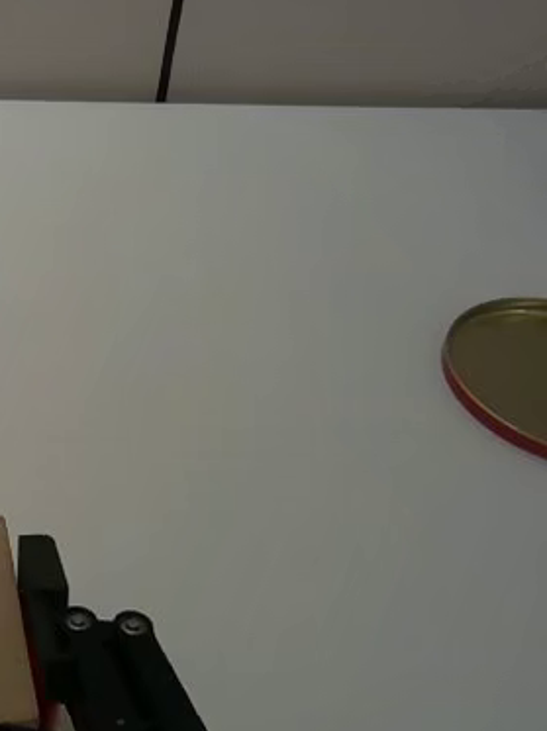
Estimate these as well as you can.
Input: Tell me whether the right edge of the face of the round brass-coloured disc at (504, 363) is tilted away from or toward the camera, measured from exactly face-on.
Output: Away.
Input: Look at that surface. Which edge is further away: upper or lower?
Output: Upper.
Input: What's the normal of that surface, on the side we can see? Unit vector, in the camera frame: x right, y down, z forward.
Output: x=0.28, y=-0.58, z=-0.76
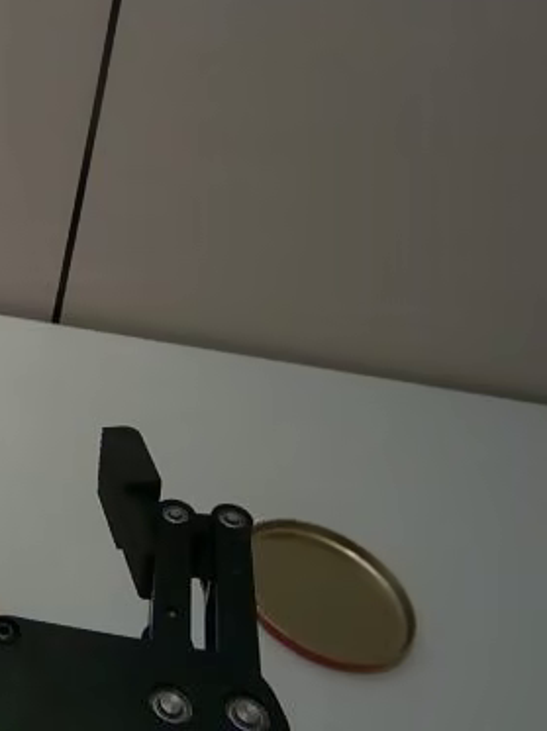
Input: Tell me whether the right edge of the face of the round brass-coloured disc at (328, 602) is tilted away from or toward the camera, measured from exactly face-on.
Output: Away.
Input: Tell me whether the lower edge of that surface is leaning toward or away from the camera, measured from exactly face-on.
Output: Toward.
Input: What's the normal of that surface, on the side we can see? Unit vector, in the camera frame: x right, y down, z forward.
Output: x=0.36, y=-0.72, z=-0.59
